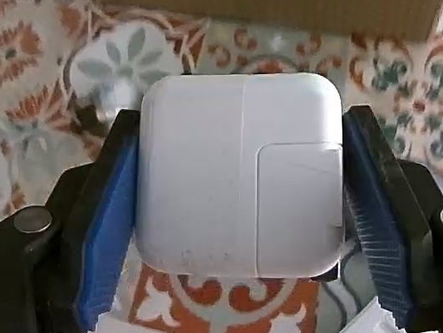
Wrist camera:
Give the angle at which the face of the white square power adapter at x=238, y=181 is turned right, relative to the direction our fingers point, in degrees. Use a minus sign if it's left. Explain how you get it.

Normal (right, down, forward): x=-0.14, y=-0.09, z=-0.99
Fingers: x=0.03, y=-0.57, z=0.82
Result: -8

